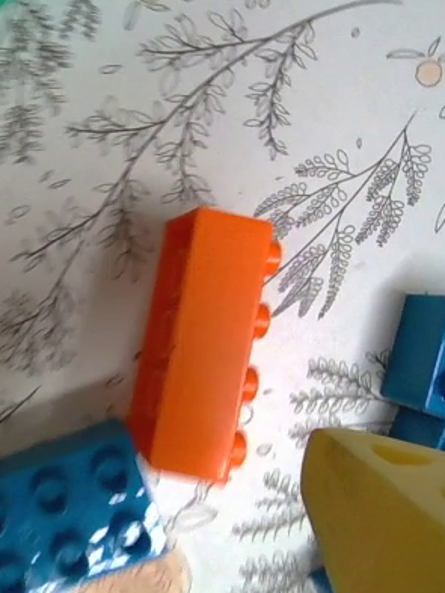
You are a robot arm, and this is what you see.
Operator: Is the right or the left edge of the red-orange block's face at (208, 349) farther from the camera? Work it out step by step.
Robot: Normal (right, down, forward): [0.29, 0.03, -0.96]
Result: Right.
